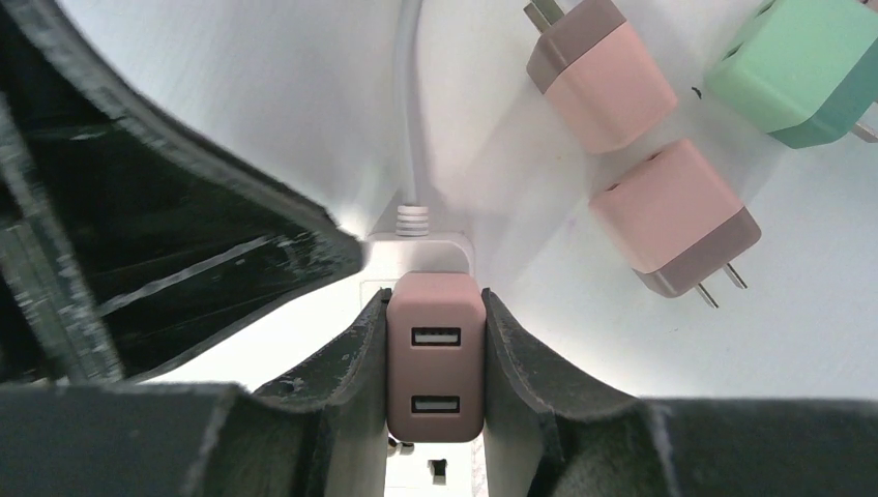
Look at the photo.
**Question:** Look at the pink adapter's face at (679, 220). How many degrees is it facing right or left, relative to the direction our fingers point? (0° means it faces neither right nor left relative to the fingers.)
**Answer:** Left by 10 degrees.

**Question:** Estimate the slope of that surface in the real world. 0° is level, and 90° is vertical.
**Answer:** 3 degrees.

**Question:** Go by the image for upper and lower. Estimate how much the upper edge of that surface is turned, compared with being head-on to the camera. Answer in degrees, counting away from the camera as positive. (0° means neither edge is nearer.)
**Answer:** -4

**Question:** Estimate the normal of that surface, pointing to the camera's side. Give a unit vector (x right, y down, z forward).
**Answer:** x=-0.12, y=0.12, z=-0.98

